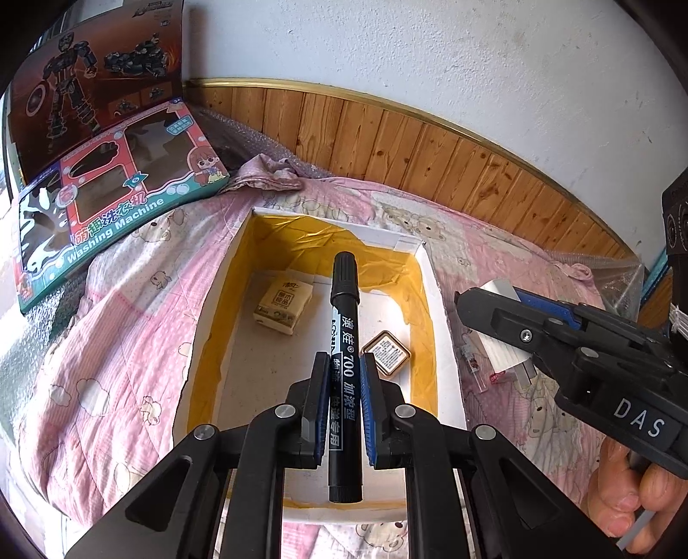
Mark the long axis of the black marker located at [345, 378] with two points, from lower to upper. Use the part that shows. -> [344, 503] and [346, 251]
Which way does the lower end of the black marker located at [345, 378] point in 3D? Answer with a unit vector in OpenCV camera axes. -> [-0.01, 0.75, -0.66]
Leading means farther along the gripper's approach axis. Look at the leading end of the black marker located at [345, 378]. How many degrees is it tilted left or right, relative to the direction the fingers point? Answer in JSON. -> {"direction": "right", "degrees": 1}
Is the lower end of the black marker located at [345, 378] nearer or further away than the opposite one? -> Nearer.
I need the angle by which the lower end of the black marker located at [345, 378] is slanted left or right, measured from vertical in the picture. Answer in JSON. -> {"direction": "none", "degrees": 0}
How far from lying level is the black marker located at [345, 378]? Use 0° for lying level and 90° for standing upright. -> 1 degree.
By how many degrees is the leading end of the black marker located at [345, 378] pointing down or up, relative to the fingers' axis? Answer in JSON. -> {"direction": "up", "degrees": 36}
